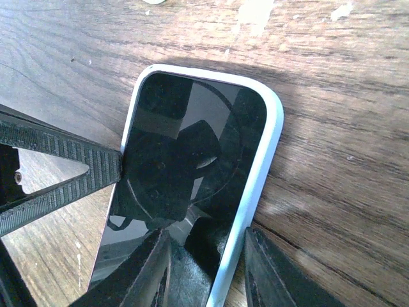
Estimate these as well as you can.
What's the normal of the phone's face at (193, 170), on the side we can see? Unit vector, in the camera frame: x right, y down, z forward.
(-0.60, -0.03, -0.80)

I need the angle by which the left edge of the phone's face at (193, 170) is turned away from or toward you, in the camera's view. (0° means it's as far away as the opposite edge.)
away by 39°

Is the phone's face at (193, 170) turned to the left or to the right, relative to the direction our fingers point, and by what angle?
left by 39°

